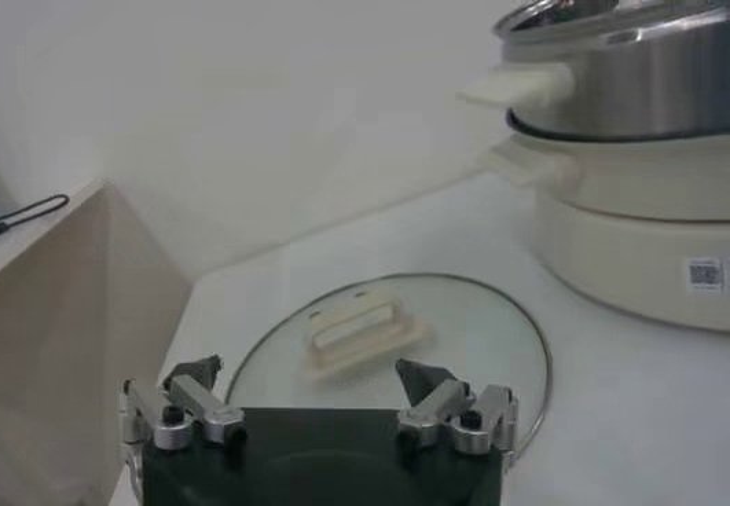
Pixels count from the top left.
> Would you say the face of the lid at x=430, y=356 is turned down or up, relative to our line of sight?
up
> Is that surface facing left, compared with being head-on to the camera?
yes
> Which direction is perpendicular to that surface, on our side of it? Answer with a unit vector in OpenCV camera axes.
[-0.28, -0.84, -0.47]
